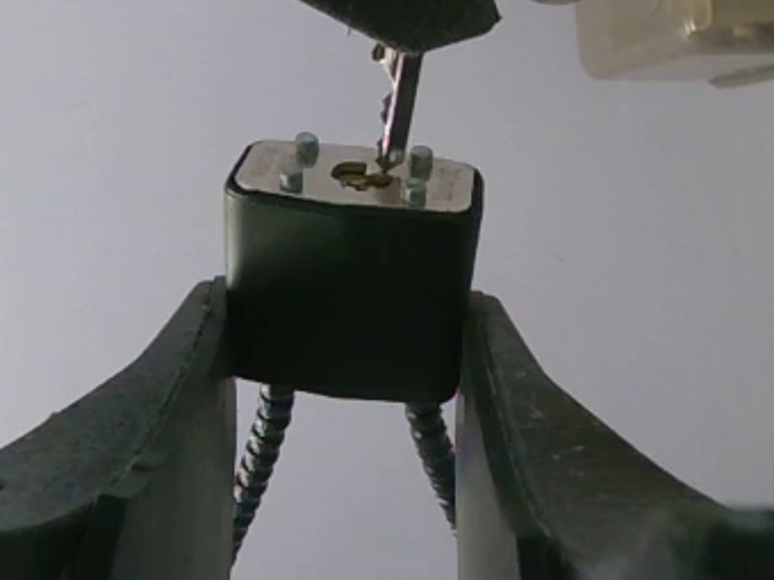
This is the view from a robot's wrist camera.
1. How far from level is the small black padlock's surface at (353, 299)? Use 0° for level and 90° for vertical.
77 degrees
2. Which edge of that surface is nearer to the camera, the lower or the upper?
upper
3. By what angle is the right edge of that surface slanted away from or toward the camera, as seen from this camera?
9 degrees toward
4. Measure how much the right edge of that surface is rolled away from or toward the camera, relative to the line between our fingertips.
5 degrees toward
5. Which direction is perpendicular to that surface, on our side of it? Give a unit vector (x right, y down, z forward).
x=-0.11, y=0.44, z=-0.89
